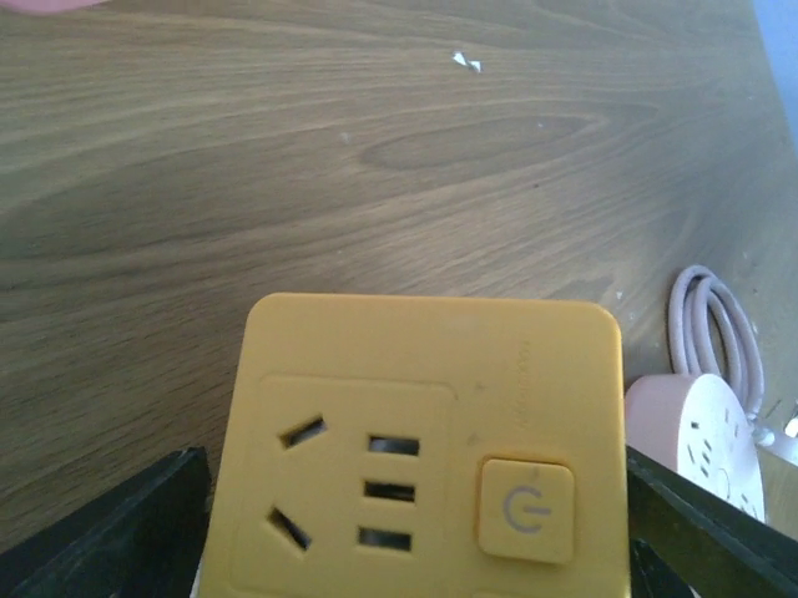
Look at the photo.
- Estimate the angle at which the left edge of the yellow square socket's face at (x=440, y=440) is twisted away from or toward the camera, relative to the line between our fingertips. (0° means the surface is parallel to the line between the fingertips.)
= Away by 3 deg
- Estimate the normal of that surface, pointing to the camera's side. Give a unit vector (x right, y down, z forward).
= x=-0.06, y=-0.29, z=-0.95
